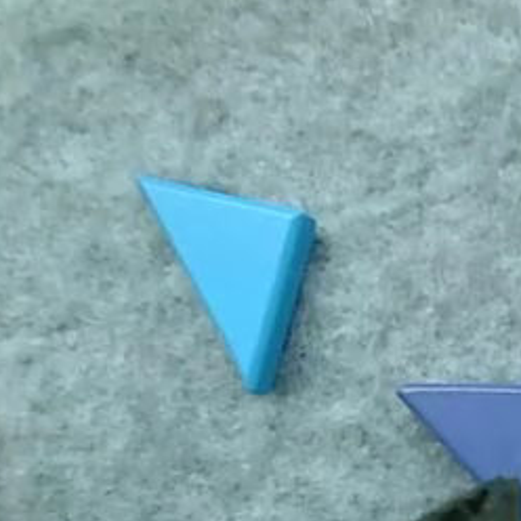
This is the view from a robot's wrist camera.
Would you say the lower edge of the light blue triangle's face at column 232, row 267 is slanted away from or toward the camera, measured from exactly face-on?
toward the camera

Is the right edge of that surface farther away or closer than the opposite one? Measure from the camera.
closer

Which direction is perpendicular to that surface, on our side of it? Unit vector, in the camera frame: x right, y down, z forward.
(-0.44, -0.18, -0.88)

